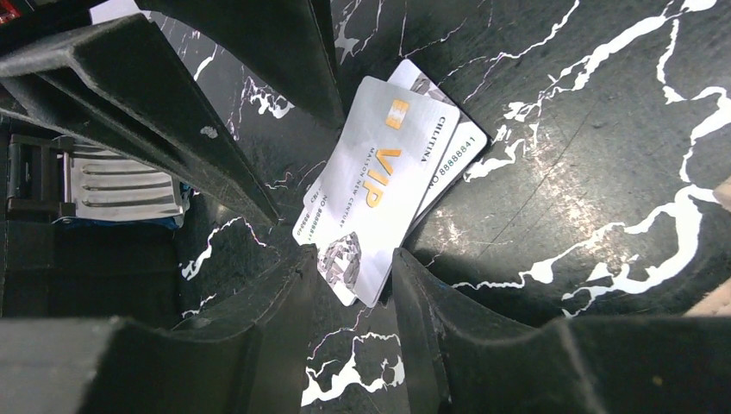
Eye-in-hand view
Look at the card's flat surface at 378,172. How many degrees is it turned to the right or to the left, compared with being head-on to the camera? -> to the left by 40°
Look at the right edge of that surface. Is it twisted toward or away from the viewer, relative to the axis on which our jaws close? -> toward the viewer
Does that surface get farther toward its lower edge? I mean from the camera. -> no
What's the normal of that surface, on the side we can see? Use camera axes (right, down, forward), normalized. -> (-0.66, -0.08, -0.75)
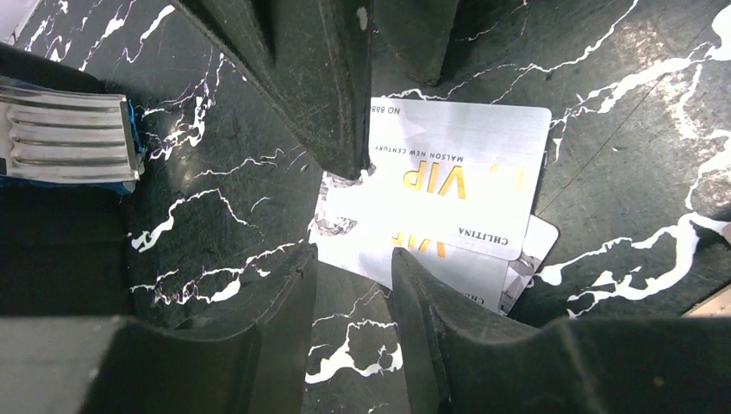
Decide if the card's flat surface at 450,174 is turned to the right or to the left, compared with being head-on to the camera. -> to the left
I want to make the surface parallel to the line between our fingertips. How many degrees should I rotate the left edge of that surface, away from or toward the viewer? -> turn it toward the viewer by 28°
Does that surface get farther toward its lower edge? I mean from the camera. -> no
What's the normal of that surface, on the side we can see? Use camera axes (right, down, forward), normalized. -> (-0.45, -0.10, -0.89)
